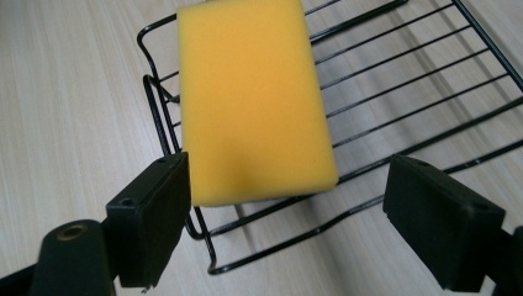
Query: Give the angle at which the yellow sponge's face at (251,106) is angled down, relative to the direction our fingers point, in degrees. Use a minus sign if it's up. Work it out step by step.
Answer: Normal (right, down, forward): x=-0.14, y=-0.25, z=-0.96
Fingers: x=-0.01, y=-0.31, z=0.95
Result: -32
